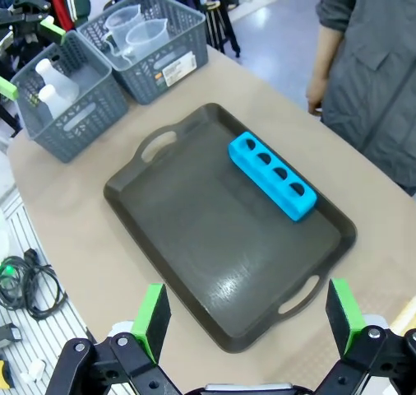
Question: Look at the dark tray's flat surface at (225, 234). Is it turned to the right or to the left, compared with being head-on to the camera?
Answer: Left

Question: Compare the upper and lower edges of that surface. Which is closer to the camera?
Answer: Lower

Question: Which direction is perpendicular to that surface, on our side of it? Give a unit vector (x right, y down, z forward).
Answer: (-0.20, -0.38, -0.90)

